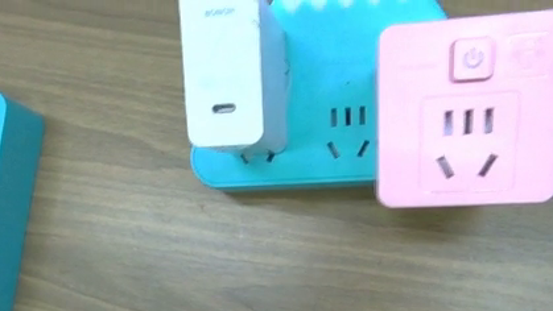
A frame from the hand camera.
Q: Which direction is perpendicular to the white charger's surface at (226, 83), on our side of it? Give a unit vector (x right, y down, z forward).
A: (-0.16, -0.07, -0.98)
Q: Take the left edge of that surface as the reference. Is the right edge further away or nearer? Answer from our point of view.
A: Nearer
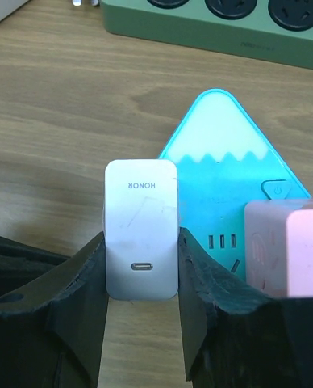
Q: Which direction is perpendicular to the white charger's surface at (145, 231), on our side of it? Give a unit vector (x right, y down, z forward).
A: (0.01, -0.02, -1.00)
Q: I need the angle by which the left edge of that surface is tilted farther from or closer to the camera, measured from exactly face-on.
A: 2° farther from the camera
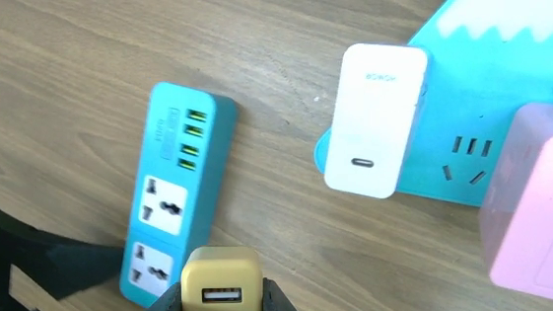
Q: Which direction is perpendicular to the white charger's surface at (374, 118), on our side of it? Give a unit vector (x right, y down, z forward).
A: (-0.35, 0.22, -0.91)
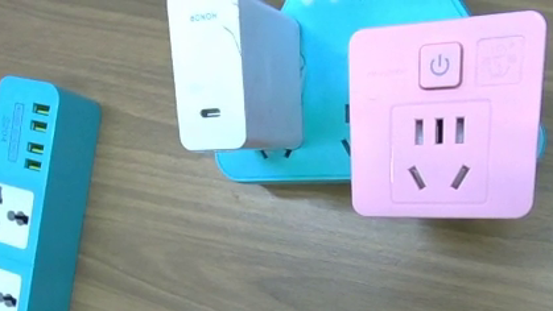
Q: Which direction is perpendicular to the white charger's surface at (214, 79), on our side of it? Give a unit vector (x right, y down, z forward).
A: (-0.44, 0.01, -0.90)
